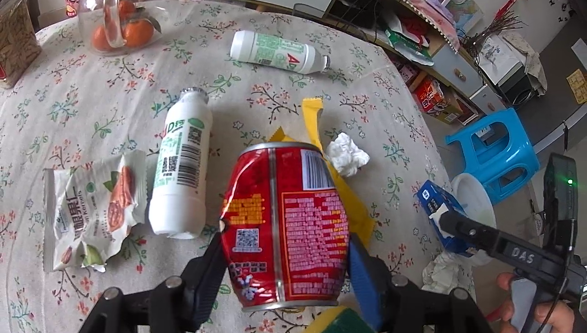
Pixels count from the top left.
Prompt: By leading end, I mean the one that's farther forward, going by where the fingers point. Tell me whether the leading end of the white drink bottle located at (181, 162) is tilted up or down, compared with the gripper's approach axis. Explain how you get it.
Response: Ends: upper (192, 87); lower (178, 238)
Axis, lower to upper (right, down, forward): [-0.12, -0.90, 0.41]
Fingers: [-0.05, -0.20, 0.98]
Result: Up

